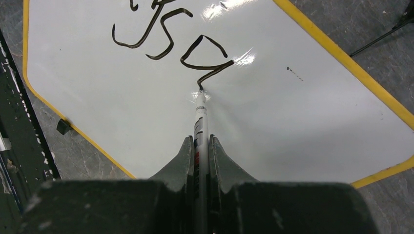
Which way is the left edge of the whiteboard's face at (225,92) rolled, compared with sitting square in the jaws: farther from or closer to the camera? Farther.
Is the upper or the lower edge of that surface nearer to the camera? Upper.
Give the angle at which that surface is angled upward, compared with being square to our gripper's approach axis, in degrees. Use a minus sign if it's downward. 20
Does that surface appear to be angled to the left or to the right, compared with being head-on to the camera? Left.
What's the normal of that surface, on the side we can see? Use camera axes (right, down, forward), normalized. x=-0.39, y=0.48, z=-0.79
